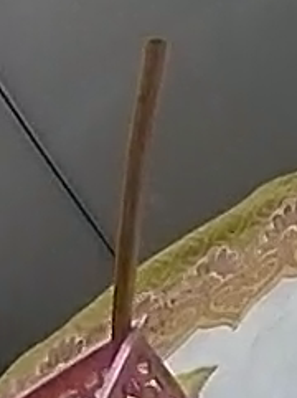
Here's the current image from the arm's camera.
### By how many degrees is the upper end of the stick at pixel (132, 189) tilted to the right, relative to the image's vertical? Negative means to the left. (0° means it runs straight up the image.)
7

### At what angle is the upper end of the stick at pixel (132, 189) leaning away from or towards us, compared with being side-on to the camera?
away by 5 degrees

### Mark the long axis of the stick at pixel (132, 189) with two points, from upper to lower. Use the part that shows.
(157, 37) and (118, 344)

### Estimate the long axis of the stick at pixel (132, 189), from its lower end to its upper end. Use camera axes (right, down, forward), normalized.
[0.07, -0.99, 0.08]

